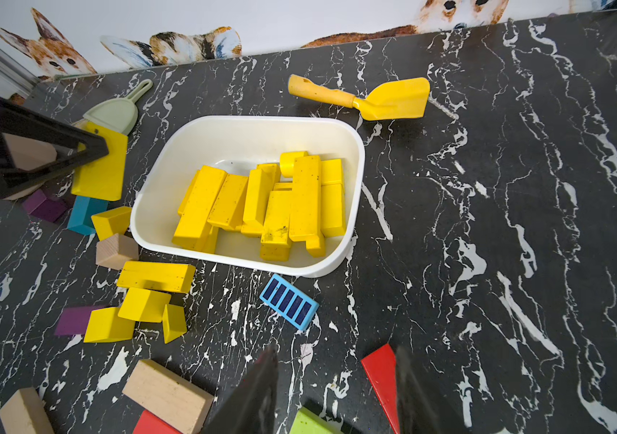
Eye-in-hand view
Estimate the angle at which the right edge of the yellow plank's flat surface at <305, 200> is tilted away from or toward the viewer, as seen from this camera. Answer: 19 deg toward the viewer
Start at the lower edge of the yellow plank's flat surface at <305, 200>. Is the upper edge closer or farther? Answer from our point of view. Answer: Farther
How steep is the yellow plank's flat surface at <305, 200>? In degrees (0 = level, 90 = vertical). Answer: 1 deg
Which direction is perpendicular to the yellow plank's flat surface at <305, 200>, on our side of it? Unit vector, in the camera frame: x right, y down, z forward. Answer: [-0.28, -0.42, -0.86]
